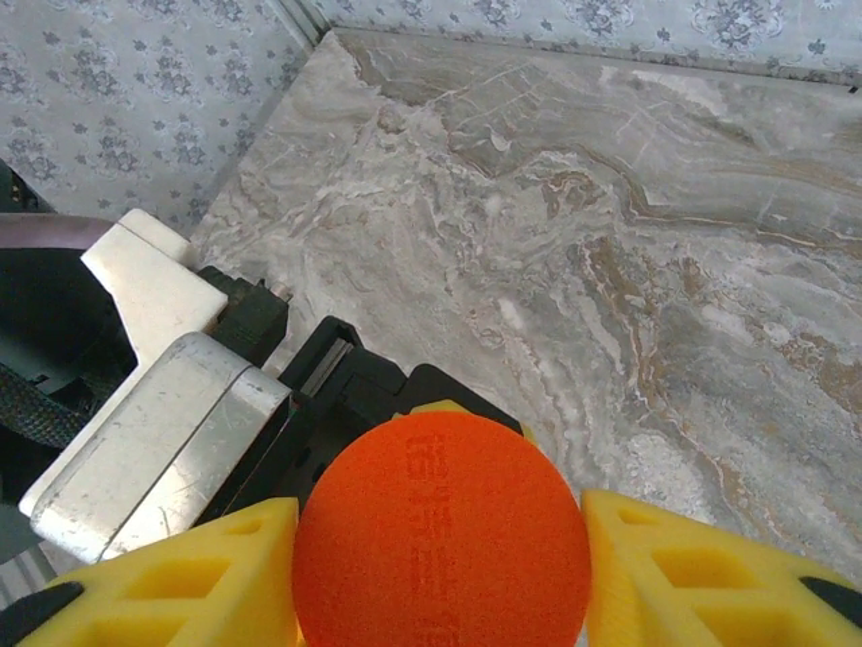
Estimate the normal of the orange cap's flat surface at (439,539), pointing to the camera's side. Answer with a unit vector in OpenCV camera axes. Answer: [-0.02, -0.40, -0.92]
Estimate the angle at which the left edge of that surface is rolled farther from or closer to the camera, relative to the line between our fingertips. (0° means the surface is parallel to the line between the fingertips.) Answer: 0°
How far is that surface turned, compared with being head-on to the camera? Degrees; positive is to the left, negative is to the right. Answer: 0
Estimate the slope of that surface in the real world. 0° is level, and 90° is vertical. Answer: 23°
